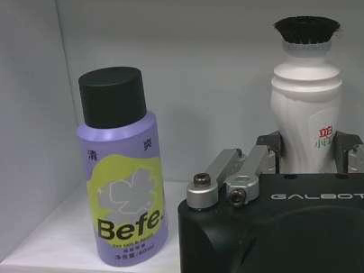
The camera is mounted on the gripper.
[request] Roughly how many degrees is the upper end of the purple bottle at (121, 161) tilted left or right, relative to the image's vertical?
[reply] Left by 5 degrees.
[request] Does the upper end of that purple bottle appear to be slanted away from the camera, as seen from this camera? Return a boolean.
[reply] False
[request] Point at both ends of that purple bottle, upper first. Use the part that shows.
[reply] (114, 67) and (130, 265)
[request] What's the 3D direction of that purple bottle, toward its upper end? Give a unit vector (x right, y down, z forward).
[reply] [-0.07, -0.94, -0.34]
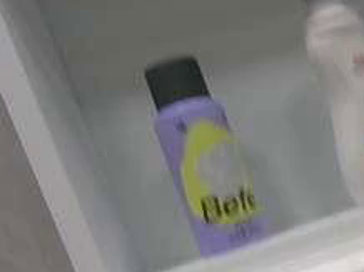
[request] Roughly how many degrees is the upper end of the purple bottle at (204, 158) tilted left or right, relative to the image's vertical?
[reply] Left by 19 degrees.
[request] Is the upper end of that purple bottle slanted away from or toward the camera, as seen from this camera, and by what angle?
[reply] Away by 1 degree.
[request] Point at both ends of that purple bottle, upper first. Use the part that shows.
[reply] (170, 60) and (235, 248)
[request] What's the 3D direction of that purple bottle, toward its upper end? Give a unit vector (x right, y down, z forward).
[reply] [-0.30, -0.95, 0.05]
